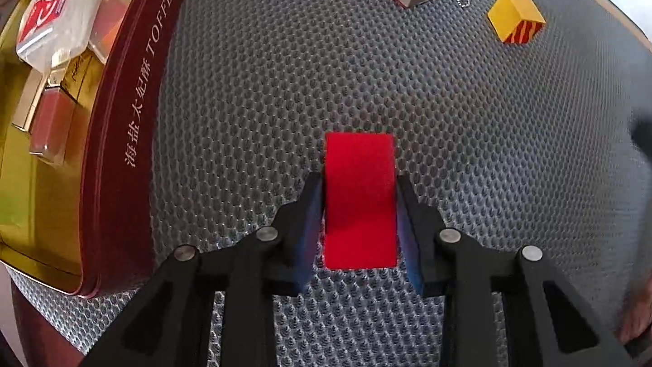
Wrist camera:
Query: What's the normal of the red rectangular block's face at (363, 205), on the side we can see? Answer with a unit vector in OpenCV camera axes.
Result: (-0.08, -0.08, -0.99)
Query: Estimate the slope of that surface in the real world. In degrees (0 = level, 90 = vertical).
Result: 9°
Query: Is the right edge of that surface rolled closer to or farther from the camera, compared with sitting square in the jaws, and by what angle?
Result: Farther from the camera by 1°
